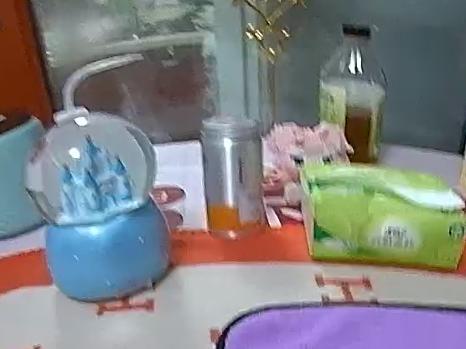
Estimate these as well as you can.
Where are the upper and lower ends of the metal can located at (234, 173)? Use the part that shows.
(234, 115) and (235, 233)
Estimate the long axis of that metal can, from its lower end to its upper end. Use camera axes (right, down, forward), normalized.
x=-0.01, y=-0.97, z=-0.24
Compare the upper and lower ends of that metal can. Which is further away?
the lower end
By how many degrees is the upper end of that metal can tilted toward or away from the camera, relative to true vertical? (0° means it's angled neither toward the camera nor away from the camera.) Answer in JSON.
{"direction": "away", "degrees": 8}
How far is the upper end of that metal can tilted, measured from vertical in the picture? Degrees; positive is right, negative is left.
0
